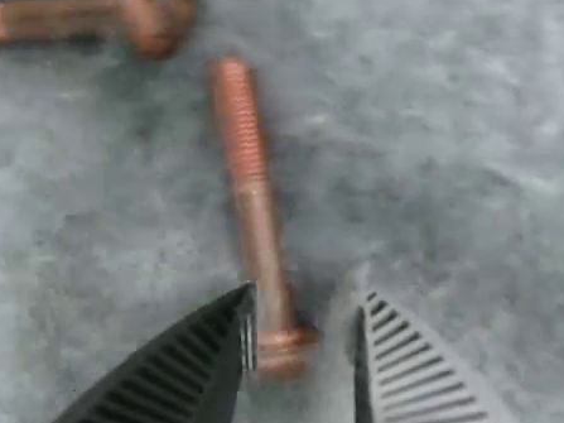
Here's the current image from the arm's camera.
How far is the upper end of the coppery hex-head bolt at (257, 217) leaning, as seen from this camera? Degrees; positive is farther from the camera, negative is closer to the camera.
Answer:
-6
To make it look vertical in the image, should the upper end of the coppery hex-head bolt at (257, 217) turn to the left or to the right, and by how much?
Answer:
turn it 11 degrees right
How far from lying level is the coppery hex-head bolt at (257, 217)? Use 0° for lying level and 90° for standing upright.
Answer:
3 degrees
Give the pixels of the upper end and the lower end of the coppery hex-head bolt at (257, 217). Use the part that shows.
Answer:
(225, 57) and (289, 377)
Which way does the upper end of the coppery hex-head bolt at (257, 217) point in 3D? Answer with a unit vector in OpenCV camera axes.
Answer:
(-0.19, -0.98, -0.09)
